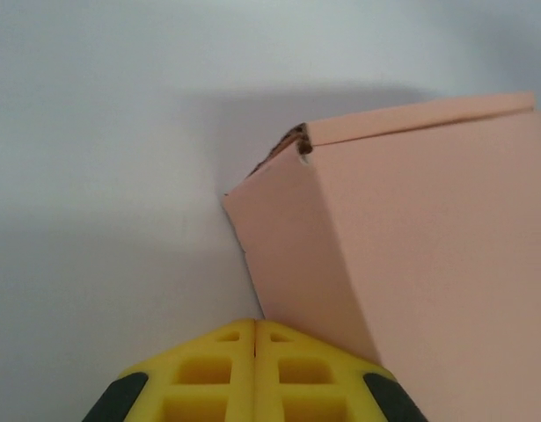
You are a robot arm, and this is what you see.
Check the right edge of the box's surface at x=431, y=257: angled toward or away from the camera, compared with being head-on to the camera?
away
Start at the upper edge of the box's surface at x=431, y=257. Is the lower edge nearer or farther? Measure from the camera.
nearer
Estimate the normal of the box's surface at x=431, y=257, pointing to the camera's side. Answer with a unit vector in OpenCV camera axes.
[0.45, -0.22, -0.87]
